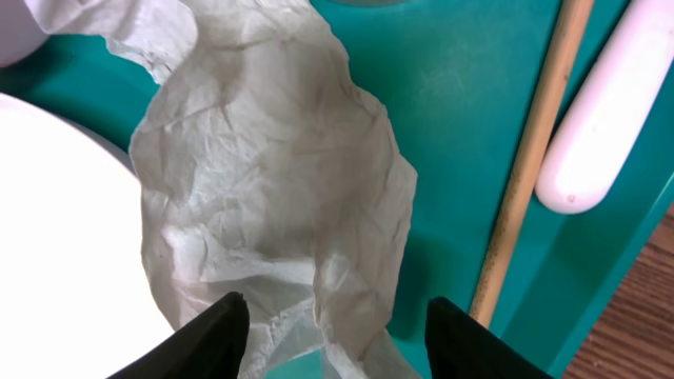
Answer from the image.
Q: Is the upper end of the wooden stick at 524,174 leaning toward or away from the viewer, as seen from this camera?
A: Toward
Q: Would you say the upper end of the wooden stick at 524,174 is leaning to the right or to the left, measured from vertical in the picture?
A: Right
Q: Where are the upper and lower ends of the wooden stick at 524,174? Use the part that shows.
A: 576,0 and 478,324
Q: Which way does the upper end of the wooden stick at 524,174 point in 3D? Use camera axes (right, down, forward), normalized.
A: [0.14, -0.95, -0.28]
